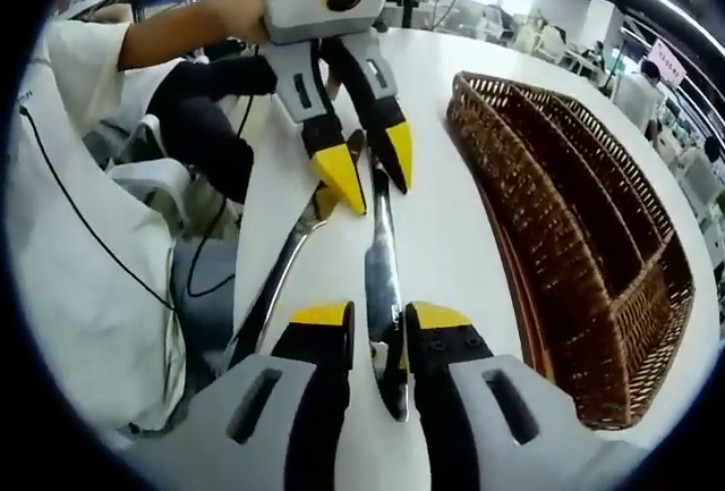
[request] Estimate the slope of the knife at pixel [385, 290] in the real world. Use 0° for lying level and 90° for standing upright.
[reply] 2°
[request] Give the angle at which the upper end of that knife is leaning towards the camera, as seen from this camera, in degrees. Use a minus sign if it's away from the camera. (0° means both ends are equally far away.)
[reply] -25
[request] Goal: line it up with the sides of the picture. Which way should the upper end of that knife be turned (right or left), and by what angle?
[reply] turn it right by 2°
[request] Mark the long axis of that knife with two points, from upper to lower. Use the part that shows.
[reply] [378, 154] and [390, 422]
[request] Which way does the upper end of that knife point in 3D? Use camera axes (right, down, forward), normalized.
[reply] x=0.01, y=-0.88, z=0.48
